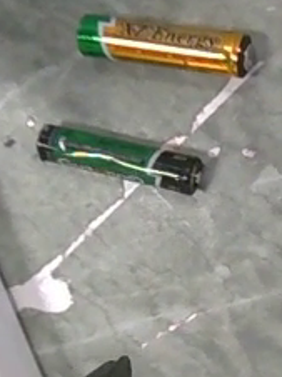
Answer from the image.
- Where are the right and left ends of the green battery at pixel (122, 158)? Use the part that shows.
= (202, 177) and (37, 137)
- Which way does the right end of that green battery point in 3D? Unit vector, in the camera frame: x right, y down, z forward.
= [0.92, 0.22, -0.33]
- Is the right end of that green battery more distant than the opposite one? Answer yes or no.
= No.
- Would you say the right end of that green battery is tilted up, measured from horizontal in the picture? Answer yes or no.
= No.
